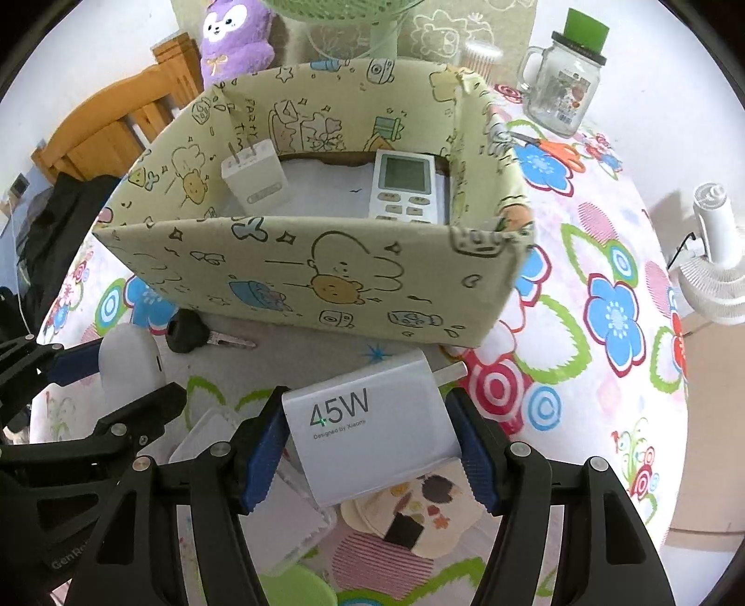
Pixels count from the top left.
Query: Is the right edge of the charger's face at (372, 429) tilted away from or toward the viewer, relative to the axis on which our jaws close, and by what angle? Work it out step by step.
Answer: Normal (right, down, forward): (0.01, -0.36, -0.93)
Line between the fingertips: (1.00, 0.00, 0.01)
Result: 0 deg
